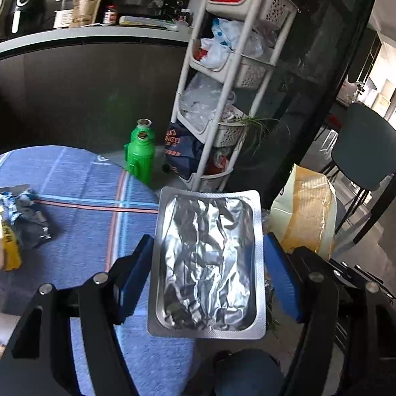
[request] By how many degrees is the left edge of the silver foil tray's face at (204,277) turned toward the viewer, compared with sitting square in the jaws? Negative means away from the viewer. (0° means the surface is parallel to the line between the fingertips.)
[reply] -2
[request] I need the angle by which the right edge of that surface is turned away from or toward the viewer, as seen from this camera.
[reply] Toward the viewer by 3°
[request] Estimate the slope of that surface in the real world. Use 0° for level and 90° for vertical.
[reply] 25°
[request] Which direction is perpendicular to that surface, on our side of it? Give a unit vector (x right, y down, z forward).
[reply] x=-0.08, y=-0.44, z=-0.89
